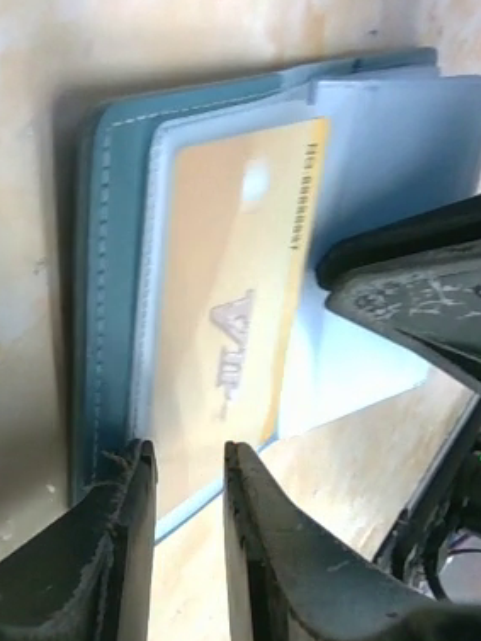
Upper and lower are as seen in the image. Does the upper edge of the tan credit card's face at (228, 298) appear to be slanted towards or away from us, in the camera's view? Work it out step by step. Normal (right, down, forward): x=0.81, y=0.34, z=-0.48
Result: Towards
